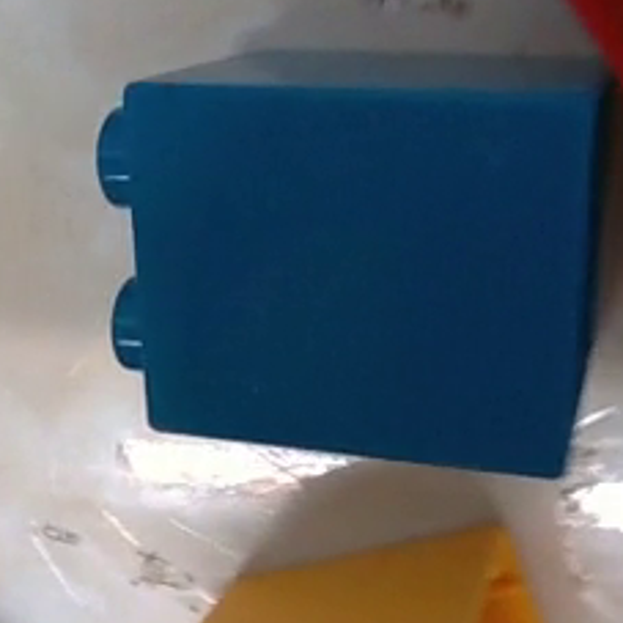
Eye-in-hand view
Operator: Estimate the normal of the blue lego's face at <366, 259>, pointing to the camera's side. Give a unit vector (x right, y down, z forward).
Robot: (-0.32, 0.28, -0.90)
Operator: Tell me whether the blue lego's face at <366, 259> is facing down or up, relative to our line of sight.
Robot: down
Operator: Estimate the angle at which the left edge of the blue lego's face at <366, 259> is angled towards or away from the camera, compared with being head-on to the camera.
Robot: away from the camera by 17°
